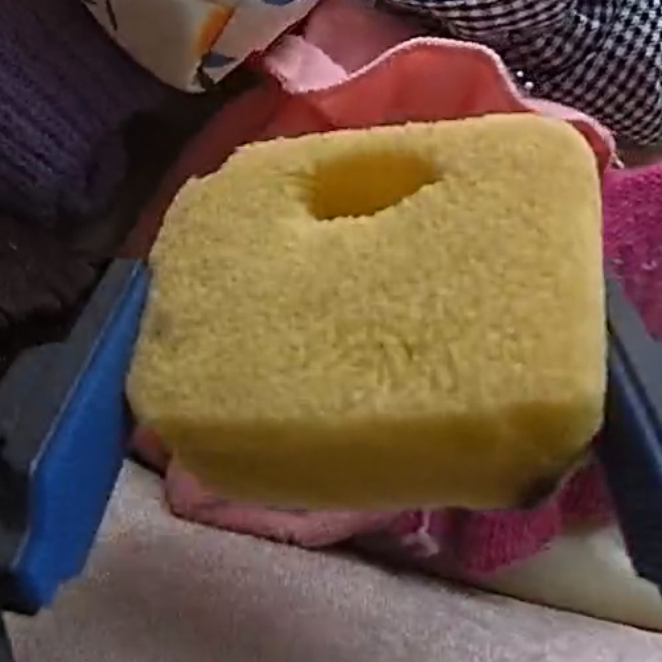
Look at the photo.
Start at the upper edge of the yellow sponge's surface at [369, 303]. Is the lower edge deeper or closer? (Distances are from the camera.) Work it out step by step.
Normal (right, down, forward): x=-0.27, y=-0.52, z=-0.81
Result: Closer.

